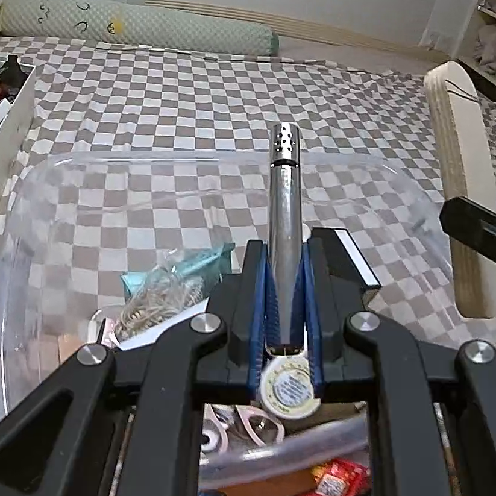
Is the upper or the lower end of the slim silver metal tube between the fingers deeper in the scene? The upper end.
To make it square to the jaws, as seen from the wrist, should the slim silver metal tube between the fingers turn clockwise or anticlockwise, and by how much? Turn it 1 degree anticlockwise.
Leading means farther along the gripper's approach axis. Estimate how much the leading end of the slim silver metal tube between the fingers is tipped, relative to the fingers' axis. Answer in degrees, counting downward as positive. -46
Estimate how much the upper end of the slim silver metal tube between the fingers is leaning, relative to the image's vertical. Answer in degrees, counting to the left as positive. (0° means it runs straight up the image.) 0
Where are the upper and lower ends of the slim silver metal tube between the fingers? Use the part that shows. (286, 123) and (284, 345)
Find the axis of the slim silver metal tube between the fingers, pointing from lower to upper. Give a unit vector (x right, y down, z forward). x=0.04, y=-0.97, z=0.25
